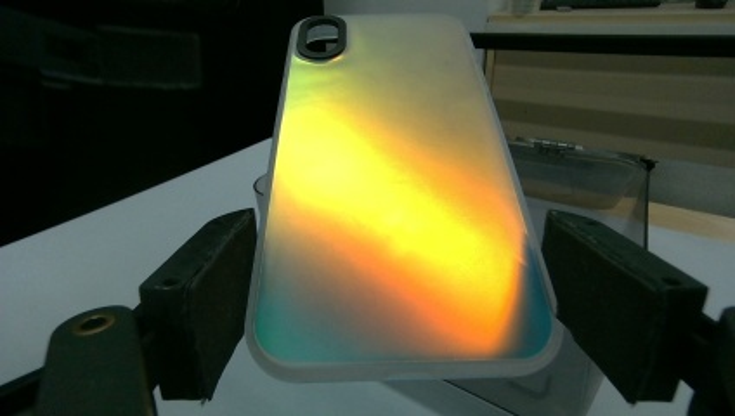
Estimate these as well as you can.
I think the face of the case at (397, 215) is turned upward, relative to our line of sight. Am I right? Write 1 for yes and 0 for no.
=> 1
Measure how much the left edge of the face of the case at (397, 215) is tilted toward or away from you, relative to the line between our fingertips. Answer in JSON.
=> {"direction": "none", "degrees": 0}
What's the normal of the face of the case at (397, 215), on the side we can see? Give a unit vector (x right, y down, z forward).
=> (0.01, -0.54, -0.84)
